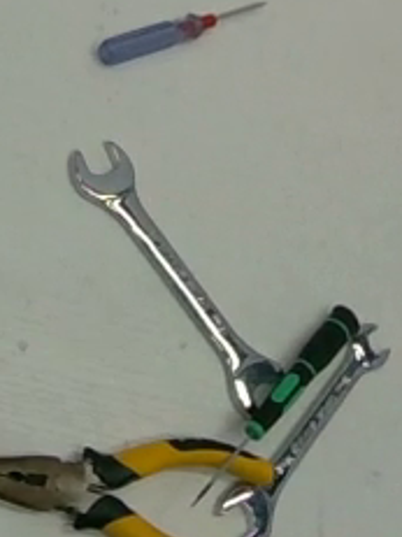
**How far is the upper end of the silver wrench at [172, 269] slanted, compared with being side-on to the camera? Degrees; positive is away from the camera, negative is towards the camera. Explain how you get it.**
Ends: upper [81, 146]; lower [267, 398]
Axis, lower to upper (right, down, forward): (-0.60, -0.79, -0.11)
Result: -5

